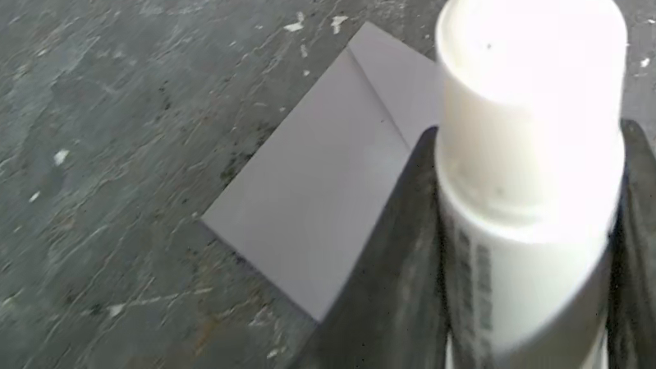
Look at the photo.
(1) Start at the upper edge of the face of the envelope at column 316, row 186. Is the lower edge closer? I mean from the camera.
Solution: Yes
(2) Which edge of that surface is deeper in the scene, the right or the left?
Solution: The left edge
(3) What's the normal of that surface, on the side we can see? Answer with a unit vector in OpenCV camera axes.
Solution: [-0.22, -0.35, -0.91]
